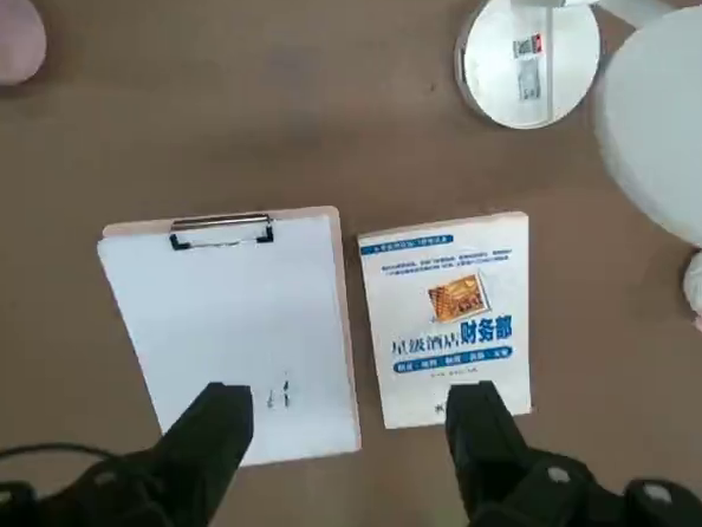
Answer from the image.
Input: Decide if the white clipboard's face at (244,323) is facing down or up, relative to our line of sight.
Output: Down
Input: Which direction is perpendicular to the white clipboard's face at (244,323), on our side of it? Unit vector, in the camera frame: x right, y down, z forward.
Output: [0.03, 0.41, -0.91]
